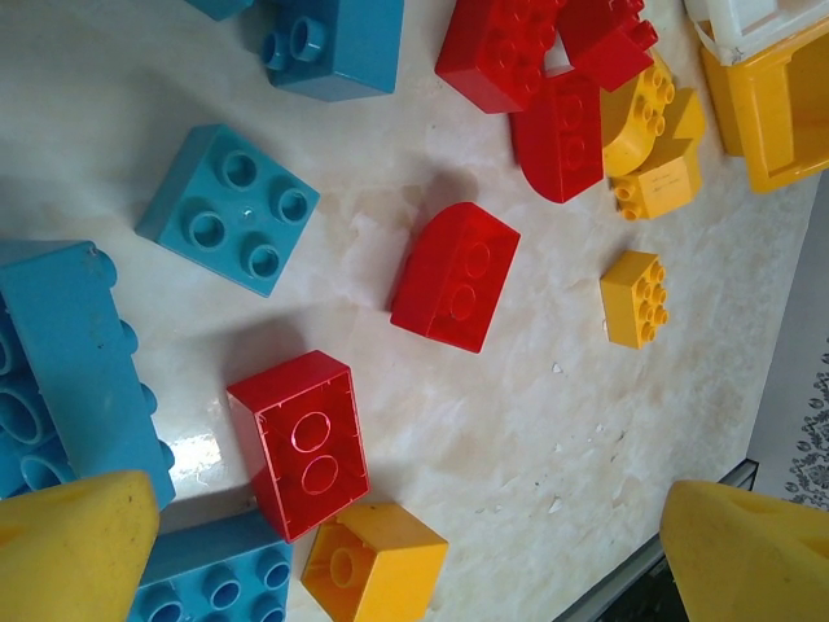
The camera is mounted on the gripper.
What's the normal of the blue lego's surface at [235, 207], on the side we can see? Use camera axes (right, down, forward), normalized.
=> [0.66, 0.21, -0.73]
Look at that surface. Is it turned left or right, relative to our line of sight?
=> right
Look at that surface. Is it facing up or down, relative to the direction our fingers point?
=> up
